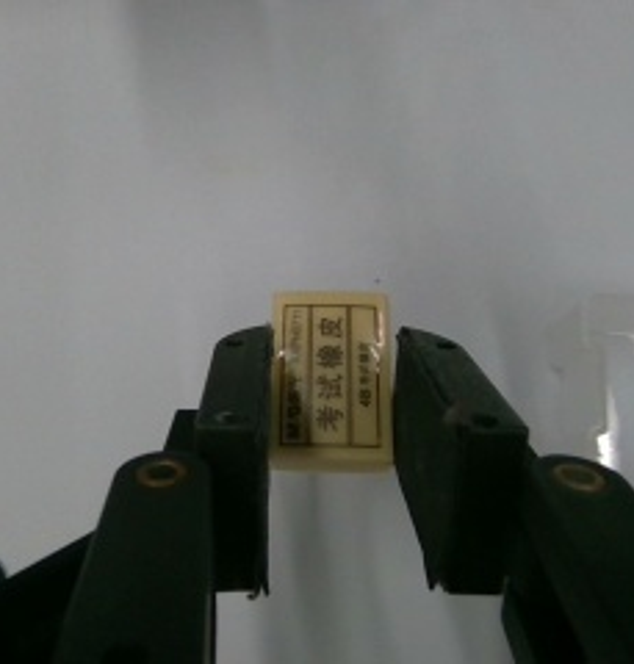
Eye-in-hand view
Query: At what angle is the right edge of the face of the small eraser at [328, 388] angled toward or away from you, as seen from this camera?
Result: away by 2 degrees
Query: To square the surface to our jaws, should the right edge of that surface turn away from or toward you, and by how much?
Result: turn it away from me by 4 degrees
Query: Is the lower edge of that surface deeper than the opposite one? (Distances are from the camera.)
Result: no
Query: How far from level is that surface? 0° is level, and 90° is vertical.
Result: 4 degrees
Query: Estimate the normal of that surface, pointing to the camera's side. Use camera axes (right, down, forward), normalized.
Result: (0.01, -0.37, -0.93)
